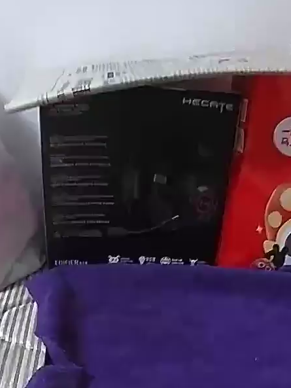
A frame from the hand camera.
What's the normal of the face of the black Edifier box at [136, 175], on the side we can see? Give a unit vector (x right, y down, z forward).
(0.10, 0.31, -0.95)

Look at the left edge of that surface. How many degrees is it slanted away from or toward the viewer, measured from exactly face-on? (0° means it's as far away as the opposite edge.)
5° toward.

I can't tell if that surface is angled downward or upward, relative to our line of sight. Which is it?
Down.

